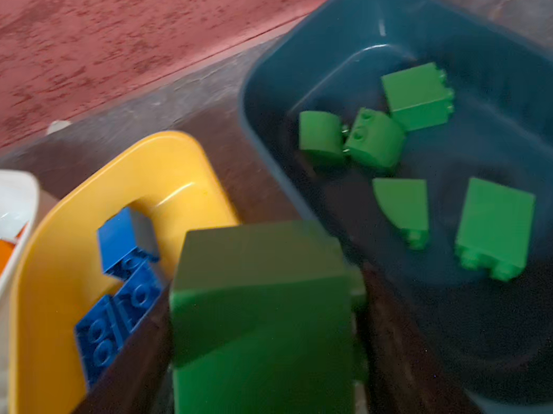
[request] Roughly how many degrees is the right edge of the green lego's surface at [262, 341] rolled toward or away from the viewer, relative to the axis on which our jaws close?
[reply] away by 1°
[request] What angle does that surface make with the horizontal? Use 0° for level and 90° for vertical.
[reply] 45°
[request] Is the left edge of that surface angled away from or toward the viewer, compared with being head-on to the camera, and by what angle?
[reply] toward by 1°
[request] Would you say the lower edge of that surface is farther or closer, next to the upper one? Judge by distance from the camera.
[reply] farther
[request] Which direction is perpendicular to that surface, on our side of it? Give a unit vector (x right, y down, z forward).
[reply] (0.04, 0.31, -0.95)
